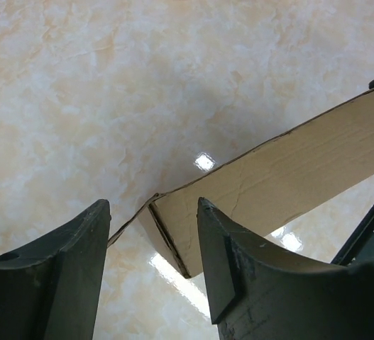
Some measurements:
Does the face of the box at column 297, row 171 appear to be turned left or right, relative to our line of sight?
right
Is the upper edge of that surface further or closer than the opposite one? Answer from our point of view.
further
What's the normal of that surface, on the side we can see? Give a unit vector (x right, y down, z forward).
[0.21, -0.18, -0.96]
